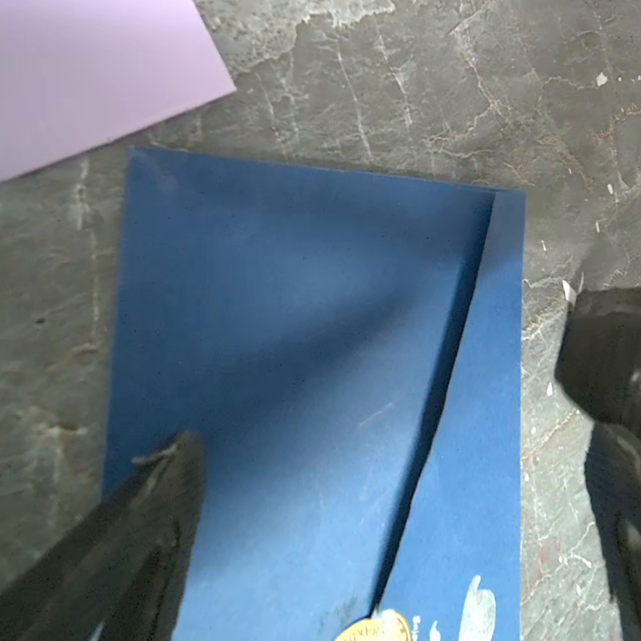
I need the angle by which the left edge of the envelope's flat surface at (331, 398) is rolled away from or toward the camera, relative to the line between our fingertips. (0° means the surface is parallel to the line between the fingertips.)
33 degrees toward the camera

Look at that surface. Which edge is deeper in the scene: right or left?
the right edge

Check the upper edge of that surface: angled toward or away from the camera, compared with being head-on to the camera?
toward the camera

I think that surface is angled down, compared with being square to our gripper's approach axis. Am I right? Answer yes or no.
no

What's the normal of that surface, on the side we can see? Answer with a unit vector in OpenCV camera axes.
[0.41, 0.14, -0.90]

